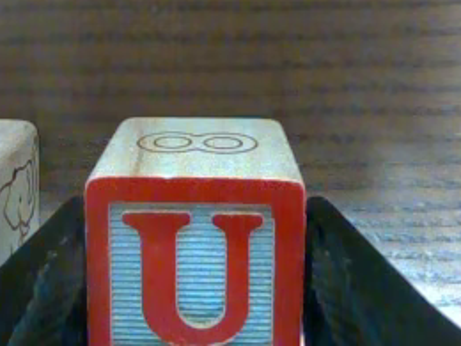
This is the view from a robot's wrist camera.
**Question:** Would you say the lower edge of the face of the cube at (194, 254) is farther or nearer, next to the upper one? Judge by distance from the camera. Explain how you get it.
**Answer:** Normal (right, down, forward): (0.03, 0.33, -0.94)
Result: farther

